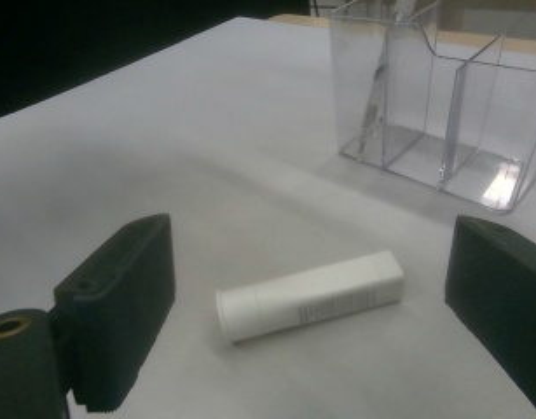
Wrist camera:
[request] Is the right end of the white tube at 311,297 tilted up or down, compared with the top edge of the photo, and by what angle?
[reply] 16° up
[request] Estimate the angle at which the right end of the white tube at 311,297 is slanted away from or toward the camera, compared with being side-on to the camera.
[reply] 9° away
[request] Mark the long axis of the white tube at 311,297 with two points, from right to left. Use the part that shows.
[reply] 402,270 and 220,322
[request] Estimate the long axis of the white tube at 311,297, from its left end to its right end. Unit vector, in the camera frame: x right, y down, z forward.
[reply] x=0.96, y=-0.24, z=0.10
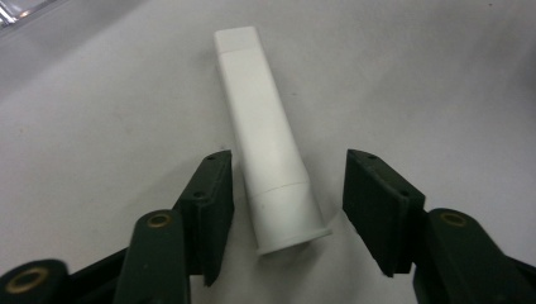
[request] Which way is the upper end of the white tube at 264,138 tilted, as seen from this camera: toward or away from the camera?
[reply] Away
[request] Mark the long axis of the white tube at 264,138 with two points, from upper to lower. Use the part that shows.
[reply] 231,28 and 295,244
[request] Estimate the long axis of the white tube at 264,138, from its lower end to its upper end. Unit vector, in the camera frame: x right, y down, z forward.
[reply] x=-0.27, y=-0.90, z=0.34
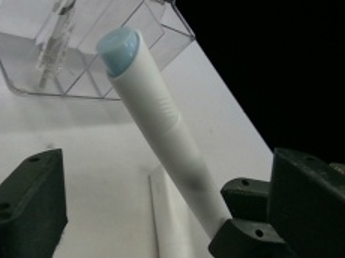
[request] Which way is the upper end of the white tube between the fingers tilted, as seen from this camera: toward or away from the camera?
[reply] Toward
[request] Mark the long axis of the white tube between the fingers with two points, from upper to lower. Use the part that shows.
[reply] 108,33 and 223,231
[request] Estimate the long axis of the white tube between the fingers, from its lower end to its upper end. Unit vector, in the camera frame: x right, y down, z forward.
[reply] x=-0.38, y=-0.69, z=-0.62
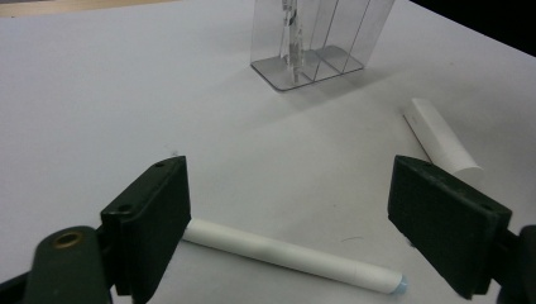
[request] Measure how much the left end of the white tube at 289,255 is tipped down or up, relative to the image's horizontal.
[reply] 15° up
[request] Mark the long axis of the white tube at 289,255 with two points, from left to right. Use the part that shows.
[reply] 186,227 and 406,286
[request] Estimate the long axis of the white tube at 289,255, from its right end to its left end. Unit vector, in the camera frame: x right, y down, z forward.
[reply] x=-0.97, y=-0.24, z=0.06
